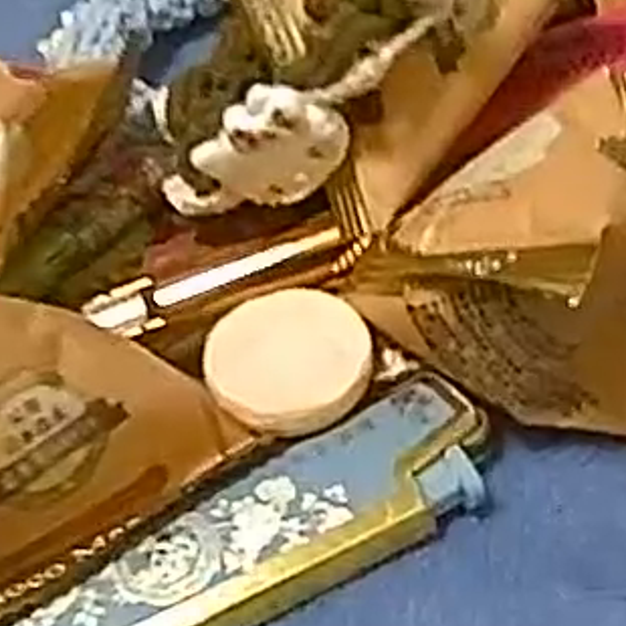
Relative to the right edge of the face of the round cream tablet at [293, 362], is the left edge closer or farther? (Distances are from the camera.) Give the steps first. Normal (right, down, forward): [-0.14, -0.62, -0.78]
Result: Farther
